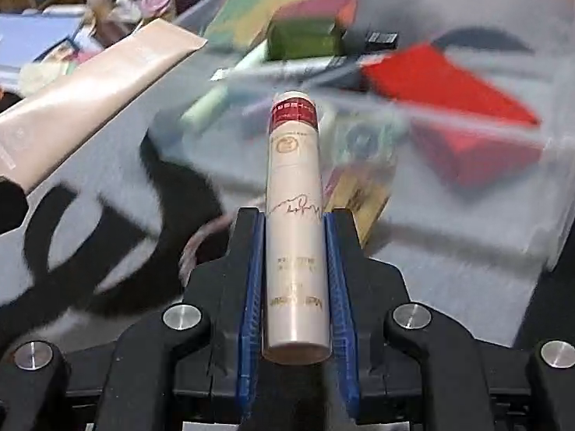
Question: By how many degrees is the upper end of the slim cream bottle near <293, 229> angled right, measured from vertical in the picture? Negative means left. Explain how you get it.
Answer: Ends: upper <291, 91>; lower <296, 365>
Result: -1

